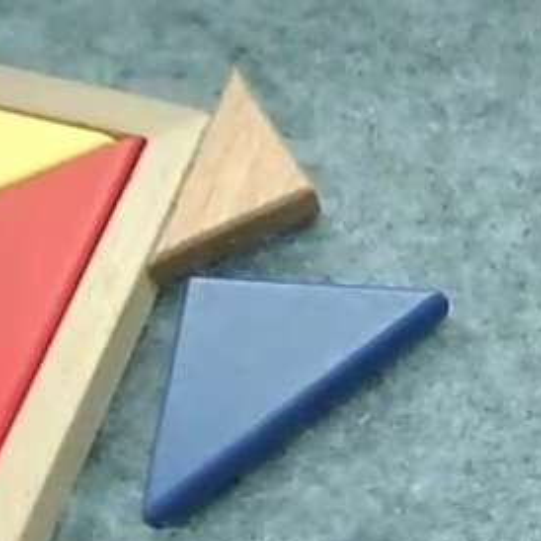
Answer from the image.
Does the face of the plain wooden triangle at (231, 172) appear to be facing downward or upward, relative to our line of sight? Up.
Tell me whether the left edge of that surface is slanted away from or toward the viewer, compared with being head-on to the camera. Away.
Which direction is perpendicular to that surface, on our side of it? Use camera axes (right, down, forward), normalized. (-0.24, -0.52, -0.82)
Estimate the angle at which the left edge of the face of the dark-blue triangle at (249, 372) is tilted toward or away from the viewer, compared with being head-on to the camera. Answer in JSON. {"direction": "away", "degrees": 17}
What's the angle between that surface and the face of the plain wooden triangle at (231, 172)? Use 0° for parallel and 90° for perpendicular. 0 degrees.
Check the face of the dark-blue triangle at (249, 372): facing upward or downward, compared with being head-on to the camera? Up.
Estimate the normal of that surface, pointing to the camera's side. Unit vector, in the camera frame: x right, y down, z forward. (-0.23, -0.52, -0.82)
